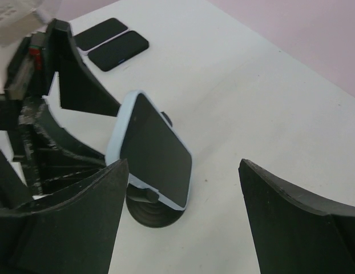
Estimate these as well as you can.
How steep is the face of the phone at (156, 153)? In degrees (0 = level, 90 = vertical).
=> 66°.
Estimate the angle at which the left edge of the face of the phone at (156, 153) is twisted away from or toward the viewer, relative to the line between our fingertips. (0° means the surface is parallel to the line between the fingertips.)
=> 69° toward.
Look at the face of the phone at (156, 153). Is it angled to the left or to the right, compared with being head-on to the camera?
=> Right.
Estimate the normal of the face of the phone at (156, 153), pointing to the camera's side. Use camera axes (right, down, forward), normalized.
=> (0.92, -0.01, -0.40)
